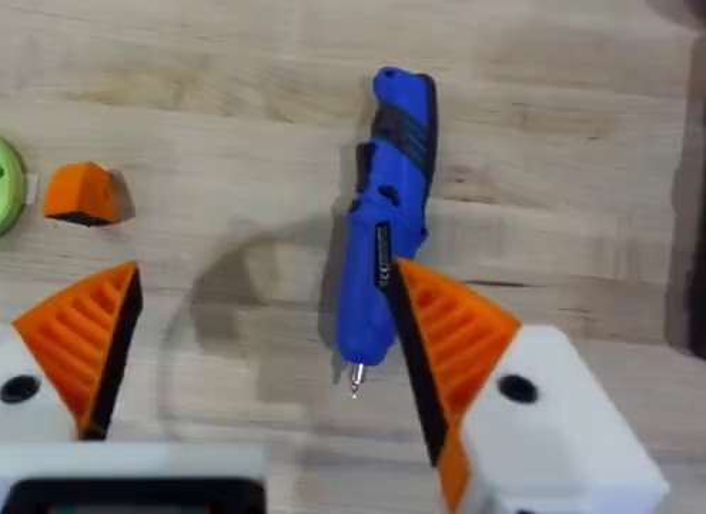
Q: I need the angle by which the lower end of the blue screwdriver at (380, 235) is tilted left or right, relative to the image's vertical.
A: Left by 12 deg
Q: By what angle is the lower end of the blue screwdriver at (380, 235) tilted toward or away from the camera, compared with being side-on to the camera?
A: Toward by 9 deg
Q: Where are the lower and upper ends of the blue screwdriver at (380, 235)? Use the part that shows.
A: (348, 394) and (414, 69)
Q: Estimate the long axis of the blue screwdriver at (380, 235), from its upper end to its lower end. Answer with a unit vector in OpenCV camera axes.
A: [-0.20, 0.98, -0.09]
